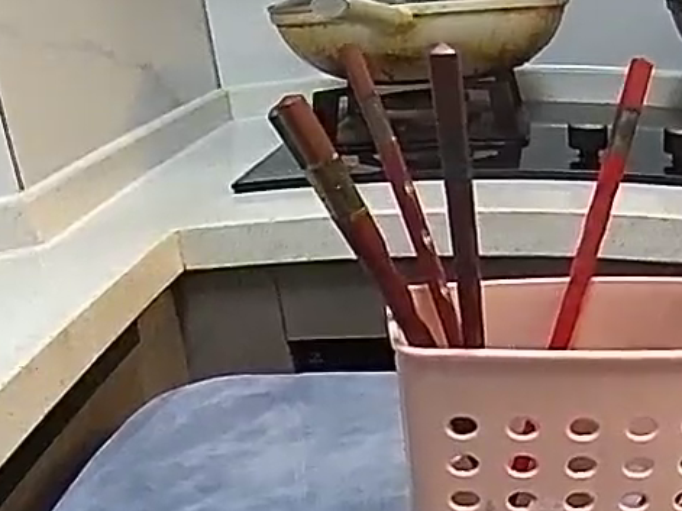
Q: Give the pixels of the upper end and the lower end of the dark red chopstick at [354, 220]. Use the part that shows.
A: [283, 97] and [422, 346]
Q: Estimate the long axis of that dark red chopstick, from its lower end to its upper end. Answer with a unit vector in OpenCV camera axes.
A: (-0.46, -0.83, -0.32)
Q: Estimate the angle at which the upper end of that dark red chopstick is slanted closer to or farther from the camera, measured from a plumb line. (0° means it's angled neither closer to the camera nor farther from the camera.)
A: 2 degrees closer to the camera.
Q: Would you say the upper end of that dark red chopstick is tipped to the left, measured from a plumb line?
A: Yes.
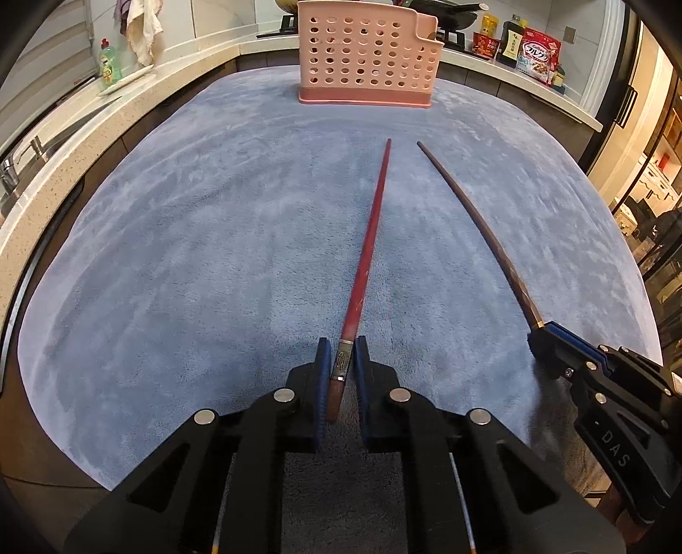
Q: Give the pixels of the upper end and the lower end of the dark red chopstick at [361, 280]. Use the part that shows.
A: [389, 139] and [327, 421]
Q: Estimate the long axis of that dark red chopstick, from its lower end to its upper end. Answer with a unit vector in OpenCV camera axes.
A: (0.22, -0.82, 0.52)
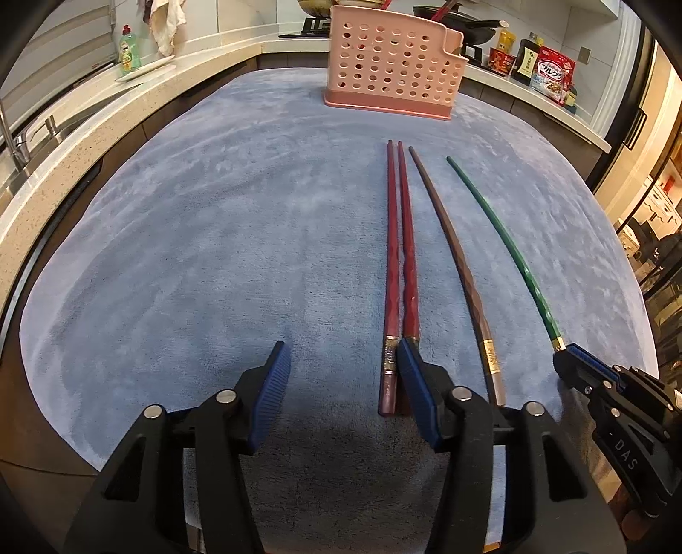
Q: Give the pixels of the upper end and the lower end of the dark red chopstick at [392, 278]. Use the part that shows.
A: [389, 140] and [385, 415]
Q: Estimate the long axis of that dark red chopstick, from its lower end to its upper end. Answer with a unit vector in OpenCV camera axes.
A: (0.12, -0.83, 0.54)
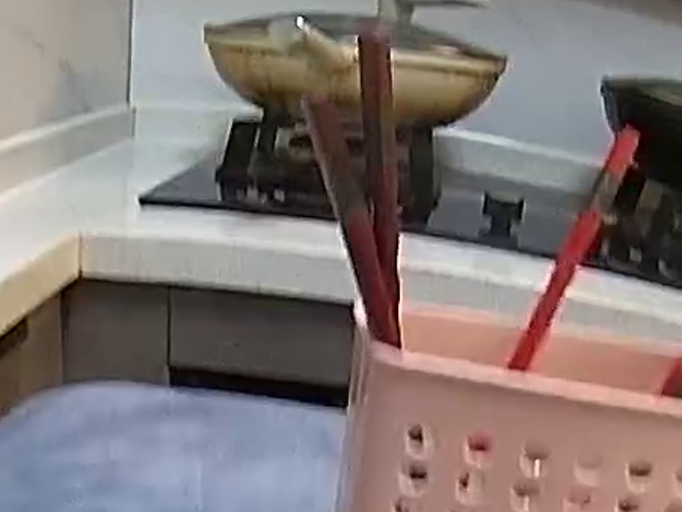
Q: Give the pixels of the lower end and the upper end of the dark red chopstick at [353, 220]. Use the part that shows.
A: [390, 349] and [314, 94]
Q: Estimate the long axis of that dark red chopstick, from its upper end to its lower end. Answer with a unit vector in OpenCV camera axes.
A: (0.26, 0.91, 0.32)
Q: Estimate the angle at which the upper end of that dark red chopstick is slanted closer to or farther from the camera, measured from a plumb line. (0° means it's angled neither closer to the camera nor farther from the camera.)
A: 6 degrees closer to the camera.
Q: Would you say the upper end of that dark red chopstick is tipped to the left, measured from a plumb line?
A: Yes.
